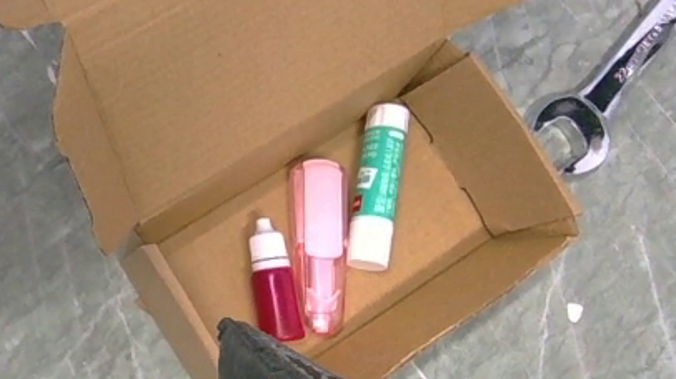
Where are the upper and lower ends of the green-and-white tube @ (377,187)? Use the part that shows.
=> (388,102) and (367,271)
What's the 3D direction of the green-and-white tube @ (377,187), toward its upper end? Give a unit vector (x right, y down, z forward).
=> (0.11, -0.94, 0.33)
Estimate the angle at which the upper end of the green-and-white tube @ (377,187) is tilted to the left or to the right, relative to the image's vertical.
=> Right by 7°
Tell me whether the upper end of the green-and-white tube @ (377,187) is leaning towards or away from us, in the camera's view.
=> Away
